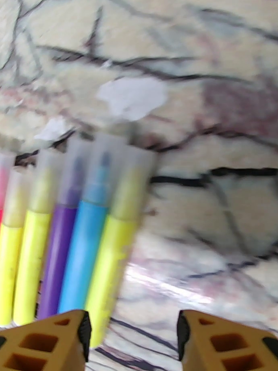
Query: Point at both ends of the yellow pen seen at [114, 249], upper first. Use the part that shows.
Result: [140, 148] and [90, 346]
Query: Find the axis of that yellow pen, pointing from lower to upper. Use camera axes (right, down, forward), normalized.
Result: (0.25, -0.96, -0.15)
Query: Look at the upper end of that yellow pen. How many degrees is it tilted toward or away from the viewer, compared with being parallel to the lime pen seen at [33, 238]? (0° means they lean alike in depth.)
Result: 1 degree away
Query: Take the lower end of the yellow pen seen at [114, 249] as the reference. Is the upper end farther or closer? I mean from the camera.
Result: closer
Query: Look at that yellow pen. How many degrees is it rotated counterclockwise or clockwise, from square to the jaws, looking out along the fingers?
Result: 16 degrees CW
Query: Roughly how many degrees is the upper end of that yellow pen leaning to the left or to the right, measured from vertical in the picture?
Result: 14 degrees right
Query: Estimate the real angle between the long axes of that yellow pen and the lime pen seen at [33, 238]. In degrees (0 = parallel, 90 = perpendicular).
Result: 2 degrees
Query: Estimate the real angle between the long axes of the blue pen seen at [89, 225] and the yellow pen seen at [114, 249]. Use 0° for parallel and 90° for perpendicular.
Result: 2 degrees
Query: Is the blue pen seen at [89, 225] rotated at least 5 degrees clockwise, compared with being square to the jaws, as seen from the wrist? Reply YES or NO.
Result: YES
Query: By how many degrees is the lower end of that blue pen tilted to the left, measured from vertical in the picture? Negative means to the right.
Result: 15
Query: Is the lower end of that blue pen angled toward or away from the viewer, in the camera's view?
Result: away
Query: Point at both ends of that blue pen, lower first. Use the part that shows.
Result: [67, 315] and [115, 135]
